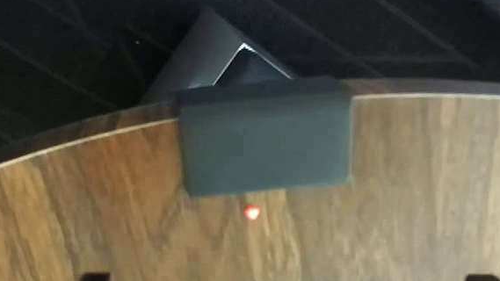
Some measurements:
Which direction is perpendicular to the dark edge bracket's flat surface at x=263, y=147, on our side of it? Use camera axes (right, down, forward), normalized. [0.14, 0.27, -0.95]
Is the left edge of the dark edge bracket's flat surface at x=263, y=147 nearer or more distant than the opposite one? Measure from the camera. Nearer
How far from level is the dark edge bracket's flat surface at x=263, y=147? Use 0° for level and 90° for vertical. 0 degrees
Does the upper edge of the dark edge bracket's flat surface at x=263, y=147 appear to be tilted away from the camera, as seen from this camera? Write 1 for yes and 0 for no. 0
